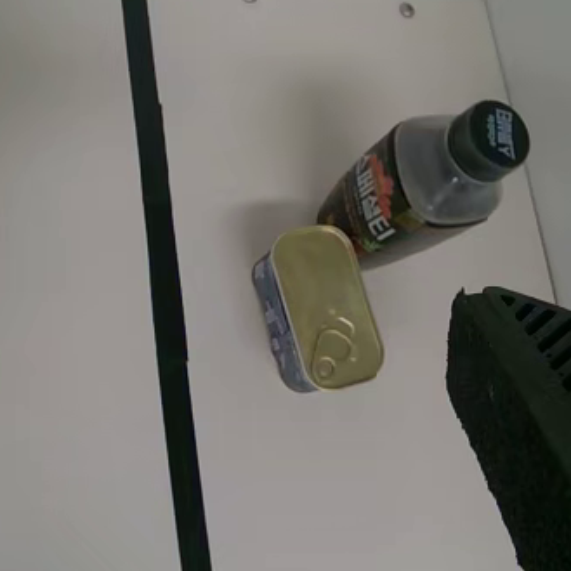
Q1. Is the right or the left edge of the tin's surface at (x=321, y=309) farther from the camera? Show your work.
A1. Normal (right, down, forward): (0.29, -0.19, -0.94)
Result: right

